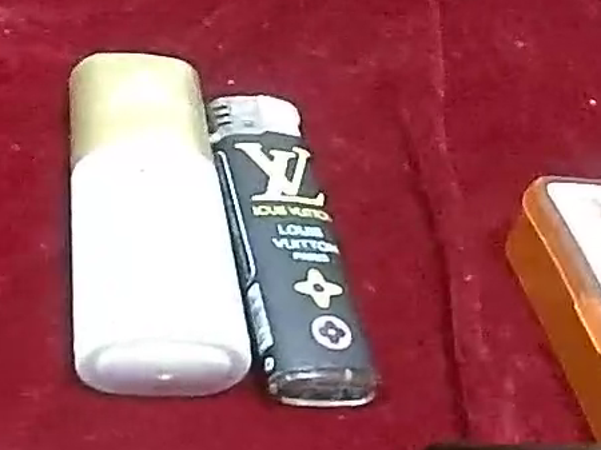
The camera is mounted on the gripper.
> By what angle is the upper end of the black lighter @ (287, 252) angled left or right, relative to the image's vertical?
Left by 14°
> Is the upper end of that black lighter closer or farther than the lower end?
Farther
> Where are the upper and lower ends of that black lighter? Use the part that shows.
(244, 90) and (327, 415)
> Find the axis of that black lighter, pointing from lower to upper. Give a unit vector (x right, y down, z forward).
x=-0.20, y=-0.73, z=0.65
